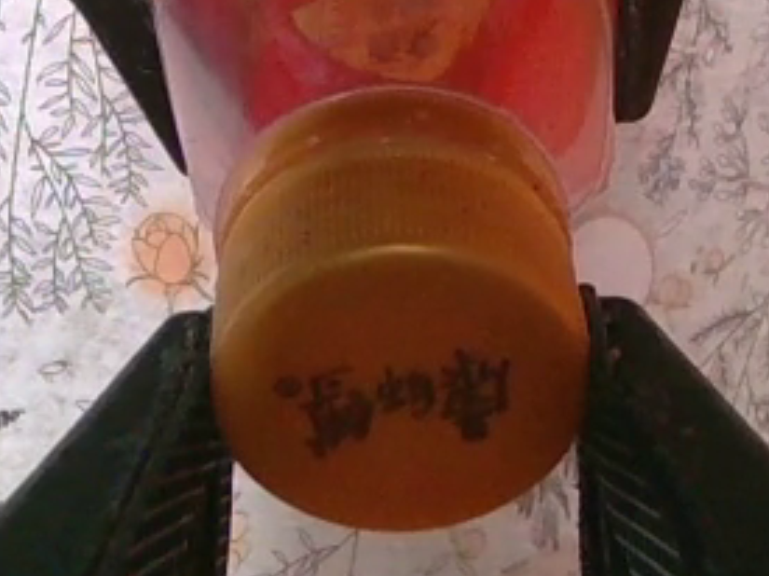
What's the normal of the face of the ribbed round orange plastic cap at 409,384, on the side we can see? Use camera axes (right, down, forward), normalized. (0.06, 0.60, -0.80)
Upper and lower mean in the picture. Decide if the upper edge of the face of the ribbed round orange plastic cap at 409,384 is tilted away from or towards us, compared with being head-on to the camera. Towards
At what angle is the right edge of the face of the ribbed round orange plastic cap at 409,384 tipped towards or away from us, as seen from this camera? Away by 6°
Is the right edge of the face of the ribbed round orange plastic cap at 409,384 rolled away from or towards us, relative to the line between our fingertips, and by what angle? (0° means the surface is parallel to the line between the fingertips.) Away by 3°
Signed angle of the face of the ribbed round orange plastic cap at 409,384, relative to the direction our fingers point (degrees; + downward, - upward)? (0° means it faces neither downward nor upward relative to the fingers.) -5
